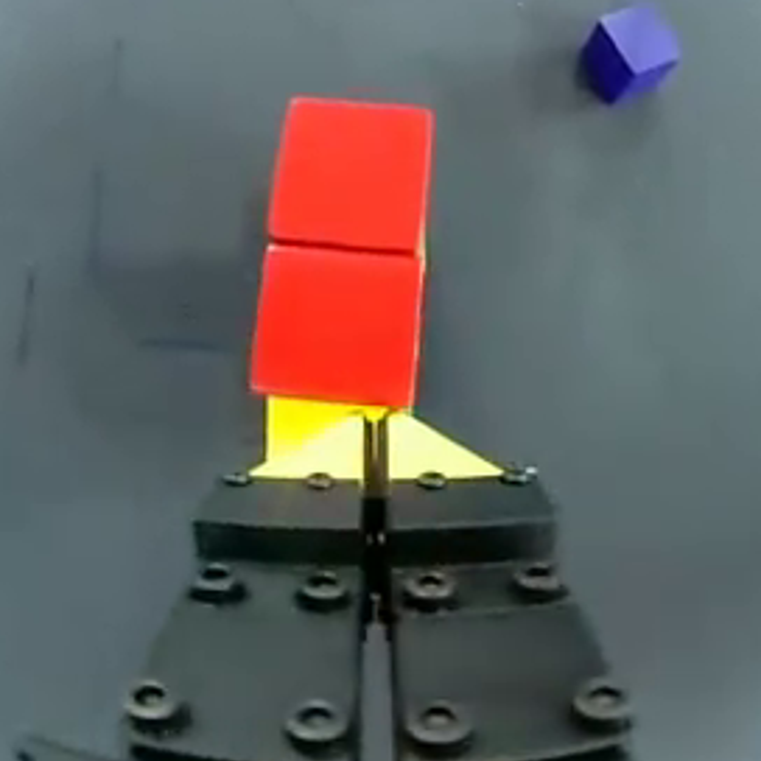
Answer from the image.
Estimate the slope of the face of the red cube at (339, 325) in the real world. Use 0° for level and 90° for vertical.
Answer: 0 degrees
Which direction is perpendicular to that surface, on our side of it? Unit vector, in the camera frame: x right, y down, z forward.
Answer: [0.02, -0.01, -1.00]
